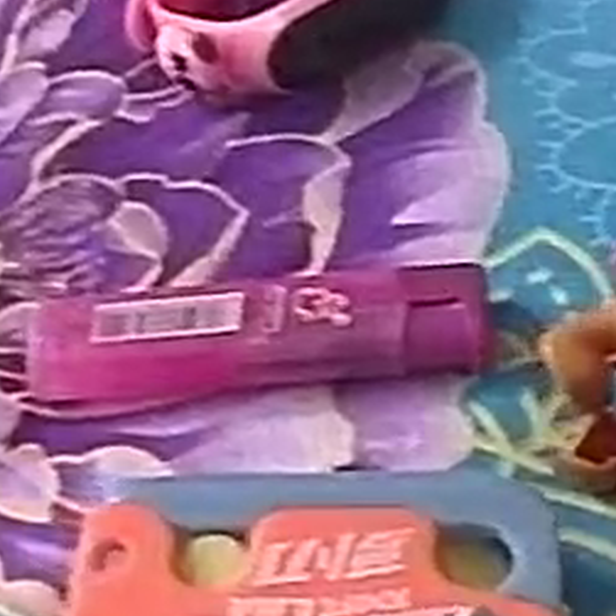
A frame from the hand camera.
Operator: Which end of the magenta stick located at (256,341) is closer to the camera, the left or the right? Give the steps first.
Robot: Ends: right (495,313); left (20,372)
Axis, left to right (right, down, forward): (0.98, -0.11, -0.18)
Result: the right end
